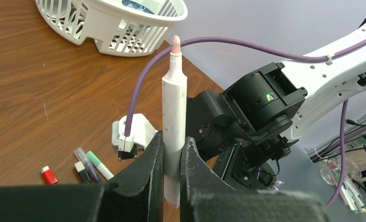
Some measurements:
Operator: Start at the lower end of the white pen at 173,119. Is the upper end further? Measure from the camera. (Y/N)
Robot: N
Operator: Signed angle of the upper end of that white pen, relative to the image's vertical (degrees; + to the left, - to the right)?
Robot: -1
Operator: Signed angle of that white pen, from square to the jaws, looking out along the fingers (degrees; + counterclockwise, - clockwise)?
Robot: -2
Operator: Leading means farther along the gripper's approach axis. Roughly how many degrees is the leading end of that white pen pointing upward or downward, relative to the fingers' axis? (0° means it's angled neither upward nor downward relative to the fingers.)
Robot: up by 66°
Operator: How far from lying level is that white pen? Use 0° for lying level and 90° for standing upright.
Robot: 56°
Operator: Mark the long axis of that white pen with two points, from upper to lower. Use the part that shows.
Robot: 175,36 and 172,207
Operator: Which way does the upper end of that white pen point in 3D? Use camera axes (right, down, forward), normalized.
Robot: (0.04, -0.90, -0.43)
